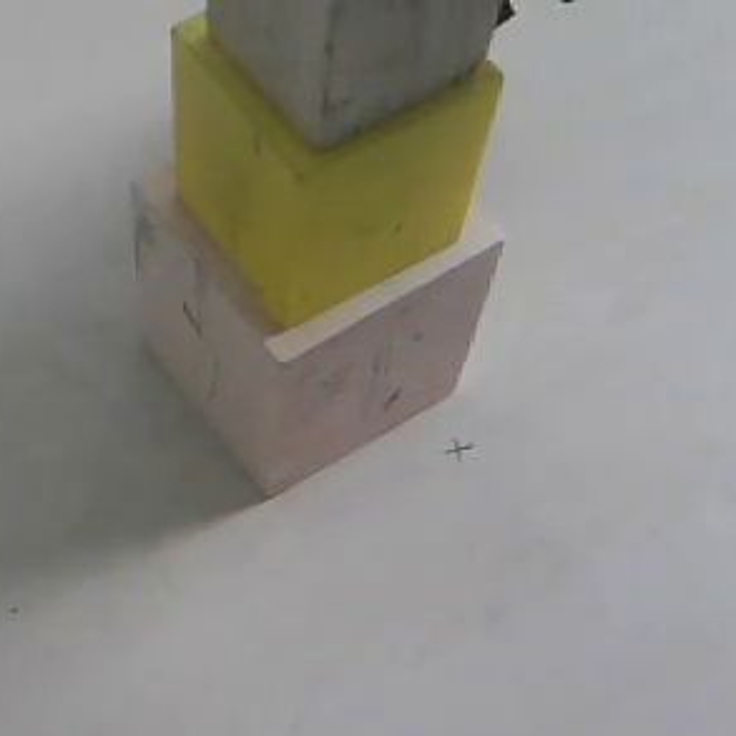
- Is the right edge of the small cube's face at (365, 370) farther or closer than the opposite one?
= Farther
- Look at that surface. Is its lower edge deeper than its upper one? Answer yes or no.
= Yes
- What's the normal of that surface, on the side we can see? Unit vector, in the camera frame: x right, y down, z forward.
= [0.59, 0.69, -0.41]
